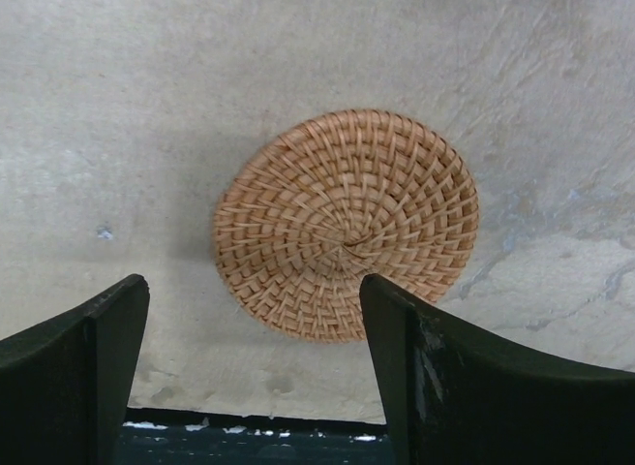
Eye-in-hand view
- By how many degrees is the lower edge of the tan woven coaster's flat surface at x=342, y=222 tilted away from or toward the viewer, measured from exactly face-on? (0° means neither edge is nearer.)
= Away by 25 degrees.
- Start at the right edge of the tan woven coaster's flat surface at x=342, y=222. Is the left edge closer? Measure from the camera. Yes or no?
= Yes.
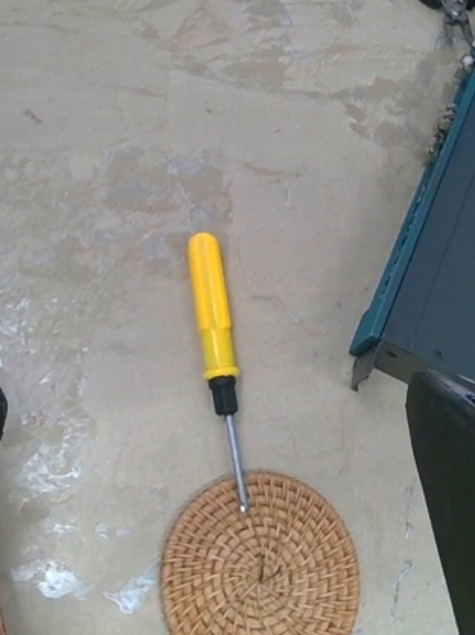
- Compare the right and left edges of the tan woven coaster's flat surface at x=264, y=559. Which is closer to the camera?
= Left.
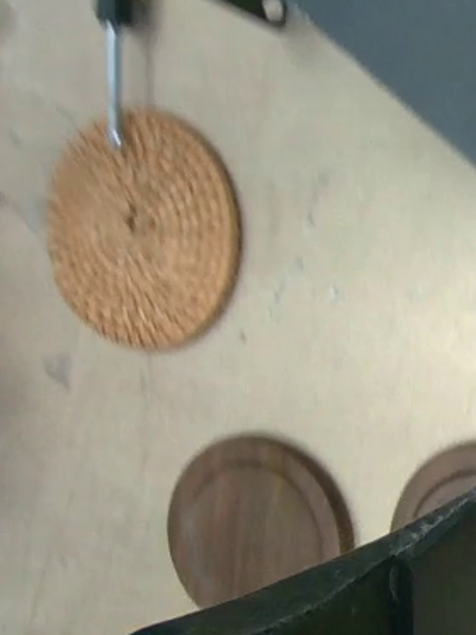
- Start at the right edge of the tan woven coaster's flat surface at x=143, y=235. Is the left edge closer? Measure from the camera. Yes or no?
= No.
